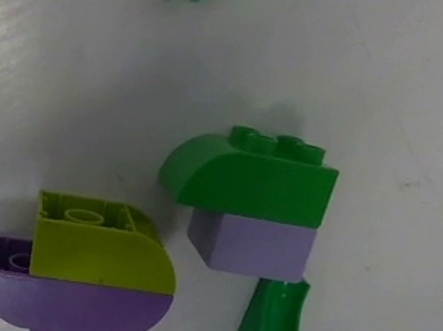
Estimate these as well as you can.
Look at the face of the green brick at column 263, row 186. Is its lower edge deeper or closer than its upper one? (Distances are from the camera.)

deeper

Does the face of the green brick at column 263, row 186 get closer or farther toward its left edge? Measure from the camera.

closer

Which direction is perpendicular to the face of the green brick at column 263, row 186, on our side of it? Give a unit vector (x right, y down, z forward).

[0.25, 0.23, -0.94]

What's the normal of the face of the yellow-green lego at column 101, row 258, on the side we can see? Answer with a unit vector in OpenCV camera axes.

[0.26, 0.22, -0.94]

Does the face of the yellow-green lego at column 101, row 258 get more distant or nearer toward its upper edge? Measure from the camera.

nearer

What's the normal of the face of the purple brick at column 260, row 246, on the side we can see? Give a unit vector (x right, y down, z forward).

[0.25, 0.24, -0.94]

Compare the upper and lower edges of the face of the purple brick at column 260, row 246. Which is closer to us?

the upper edge

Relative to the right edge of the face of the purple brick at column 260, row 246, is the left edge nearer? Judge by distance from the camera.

yep

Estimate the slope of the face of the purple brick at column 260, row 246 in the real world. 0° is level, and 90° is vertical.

1°

